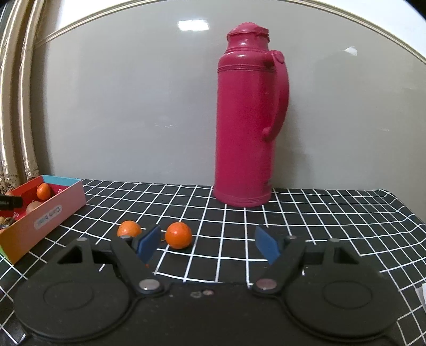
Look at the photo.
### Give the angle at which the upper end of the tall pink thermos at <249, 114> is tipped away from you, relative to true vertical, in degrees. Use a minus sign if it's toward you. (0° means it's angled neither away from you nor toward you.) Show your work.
Ends: upper <253, 22>; lower <239, 207>
Axis, lower to upper (right, down, forward): (0.06, -0.95, -0.32)
Up: (0.02, -0.94, -0.33)
Result: 1

